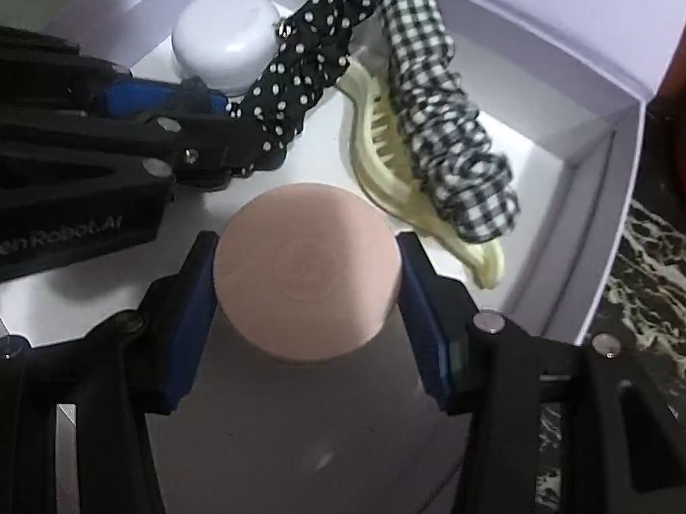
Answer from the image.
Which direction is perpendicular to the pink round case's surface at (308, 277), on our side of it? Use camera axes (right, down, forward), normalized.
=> [0.08, -0.27, -0.96]
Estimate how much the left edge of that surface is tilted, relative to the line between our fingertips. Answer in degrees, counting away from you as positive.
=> 0
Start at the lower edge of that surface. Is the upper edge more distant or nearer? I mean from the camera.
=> more distant
